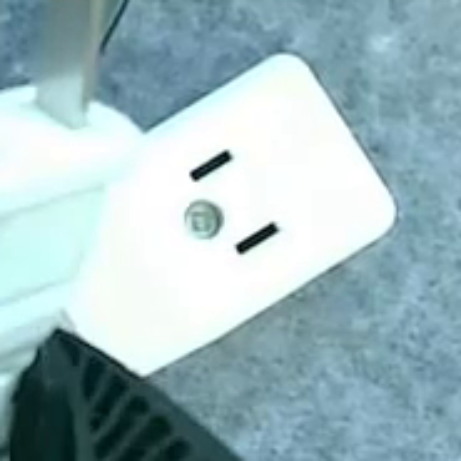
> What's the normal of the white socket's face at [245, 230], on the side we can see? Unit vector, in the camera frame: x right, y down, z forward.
x=0.22, y=-0.10, z=-0.97
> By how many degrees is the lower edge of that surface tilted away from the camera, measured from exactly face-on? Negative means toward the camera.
-6
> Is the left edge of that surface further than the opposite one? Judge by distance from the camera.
no
